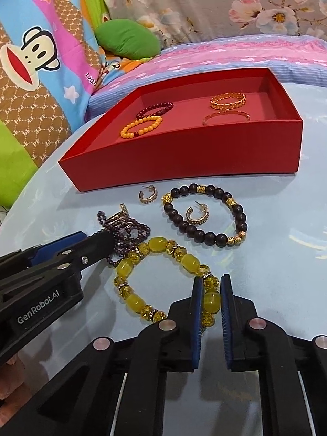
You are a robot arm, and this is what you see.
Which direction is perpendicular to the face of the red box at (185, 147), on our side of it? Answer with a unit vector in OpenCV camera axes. x=-0.23, y=0.80, z=-0.56
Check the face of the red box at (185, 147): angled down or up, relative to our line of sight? down
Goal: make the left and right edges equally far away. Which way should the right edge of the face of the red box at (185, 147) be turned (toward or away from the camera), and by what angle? turn it away from the camera by 13 deg
